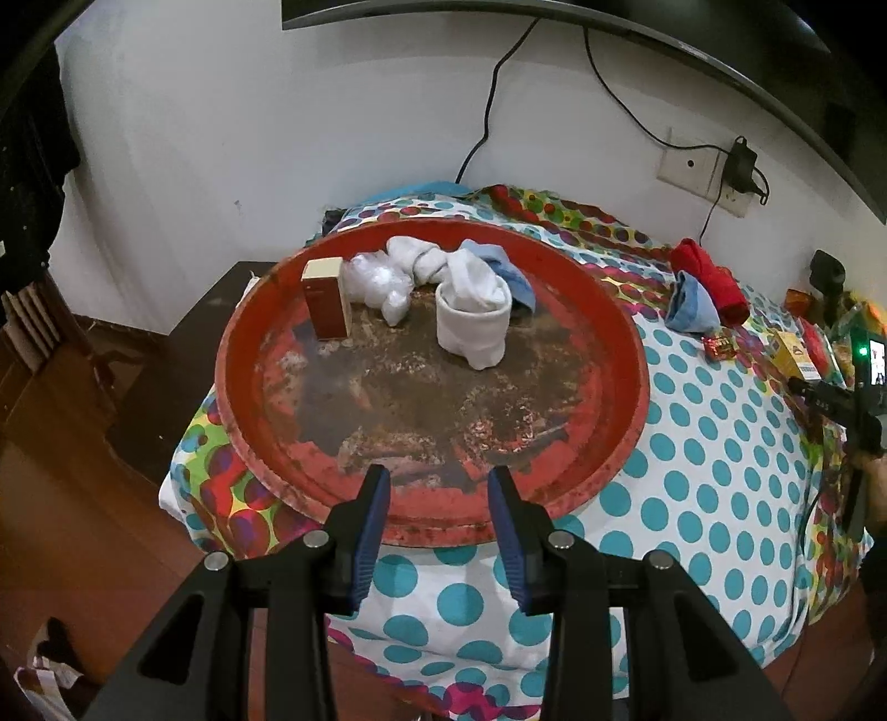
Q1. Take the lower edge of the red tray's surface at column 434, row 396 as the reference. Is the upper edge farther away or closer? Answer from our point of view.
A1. farther away

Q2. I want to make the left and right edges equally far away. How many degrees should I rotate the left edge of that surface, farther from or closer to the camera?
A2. turn it 1 deg farther from the camera

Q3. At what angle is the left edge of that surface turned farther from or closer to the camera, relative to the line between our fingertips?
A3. 1 deg closer

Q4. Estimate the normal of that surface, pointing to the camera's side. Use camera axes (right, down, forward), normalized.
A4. (0.04, -0.68, -0.73)

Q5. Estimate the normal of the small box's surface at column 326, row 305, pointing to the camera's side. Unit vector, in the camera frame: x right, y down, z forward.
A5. (0.10, 0.74, -0.67)

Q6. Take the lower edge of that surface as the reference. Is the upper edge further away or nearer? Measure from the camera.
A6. nearer

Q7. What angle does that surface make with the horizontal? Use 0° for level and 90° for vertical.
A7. 90 deg

